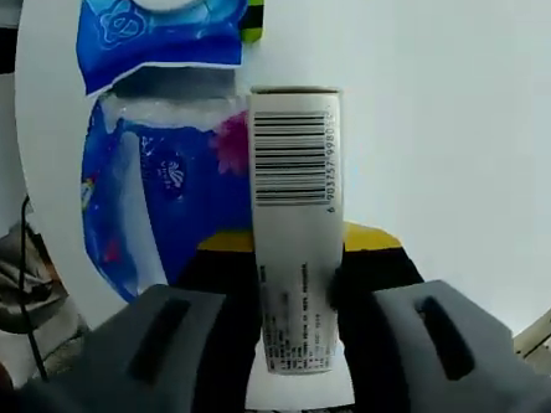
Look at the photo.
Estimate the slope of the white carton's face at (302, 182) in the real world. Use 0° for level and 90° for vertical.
5 degrees
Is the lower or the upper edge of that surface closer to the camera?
the upper edge
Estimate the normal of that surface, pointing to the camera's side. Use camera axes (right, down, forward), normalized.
(-0.01, 0.32, -0.95)
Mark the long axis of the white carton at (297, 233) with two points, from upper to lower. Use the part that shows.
(296, 88) and (298, 374)
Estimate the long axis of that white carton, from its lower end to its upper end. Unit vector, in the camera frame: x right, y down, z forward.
(-0.02, -0.95, -0.30)
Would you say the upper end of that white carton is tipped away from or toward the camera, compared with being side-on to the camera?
toward the camera
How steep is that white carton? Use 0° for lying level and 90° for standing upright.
6 degrees
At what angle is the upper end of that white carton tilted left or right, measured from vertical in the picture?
0 degrees
